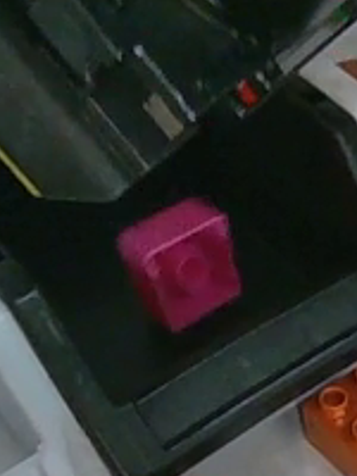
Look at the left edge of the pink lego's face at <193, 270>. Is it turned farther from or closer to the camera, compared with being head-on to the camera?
closer to the camera
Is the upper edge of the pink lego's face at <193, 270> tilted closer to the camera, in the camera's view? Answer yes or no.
yes
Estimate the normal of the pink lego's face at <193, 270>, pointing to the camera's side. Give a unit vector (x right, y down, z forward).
(0.33, 0.40, -0.85)
